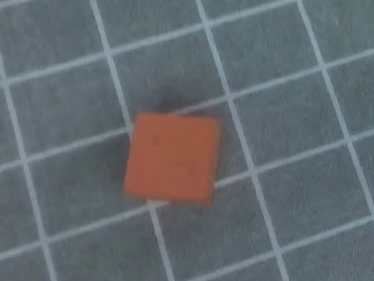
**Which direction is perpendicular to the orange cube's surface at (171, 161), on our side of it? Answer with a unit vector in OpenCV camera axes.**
[-0.03, -0.11, -0.99]

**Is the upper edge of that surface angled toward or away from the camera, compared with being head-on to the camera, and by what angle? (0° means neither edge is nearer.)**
5 degrees away.

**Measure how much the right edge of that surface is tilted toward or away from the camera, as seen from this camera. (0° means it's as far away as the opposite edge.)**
2 degrees toward.

